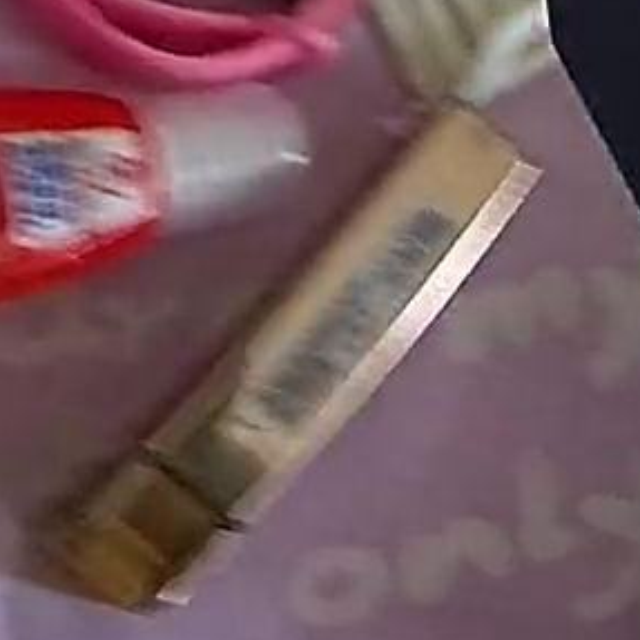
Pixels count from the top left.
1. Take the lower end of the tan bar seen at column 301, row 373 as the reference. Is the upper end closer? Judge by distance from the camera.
no
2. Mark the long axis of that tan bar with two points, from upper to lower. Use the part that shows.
column 501, row 125 and column 81, row 602
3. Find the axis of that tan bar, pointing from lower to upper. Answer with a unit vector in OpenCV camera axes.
[0.59, -0.74, 0.31]
